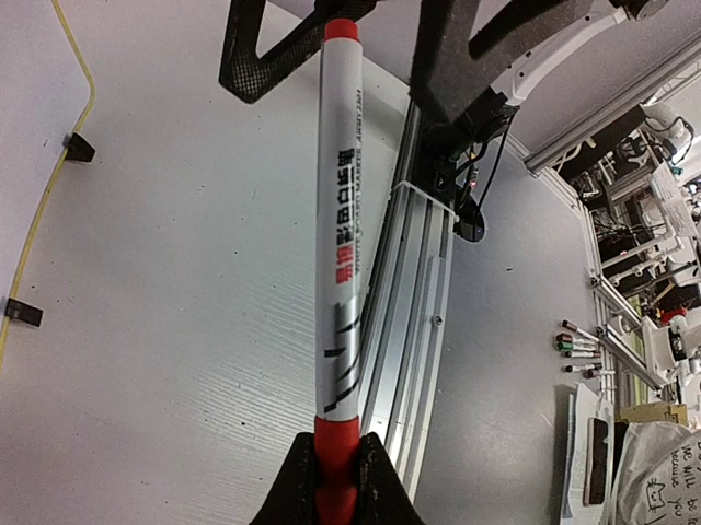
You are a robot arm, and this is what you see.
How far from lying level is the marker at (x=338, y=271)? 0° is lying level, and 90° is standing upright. 19°
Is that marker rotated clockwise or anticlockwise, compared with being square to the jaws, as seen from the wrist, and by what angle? 0°
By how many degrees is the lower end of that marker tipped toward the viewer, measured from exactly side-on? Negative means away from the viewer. 3
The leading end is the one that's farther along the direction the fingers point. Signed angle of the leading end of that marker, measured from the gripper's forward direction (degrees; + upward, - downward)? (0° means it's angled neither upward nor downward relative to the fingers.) 60
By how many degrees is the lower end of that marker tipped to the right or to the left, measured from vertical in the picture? 0°
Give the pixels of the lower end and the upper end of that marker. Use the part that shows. (x=339, y=524) and (x=339, y=19)
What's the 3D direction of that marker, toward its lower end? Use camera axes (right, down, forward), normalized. [0.00, 1.00, -0.06]
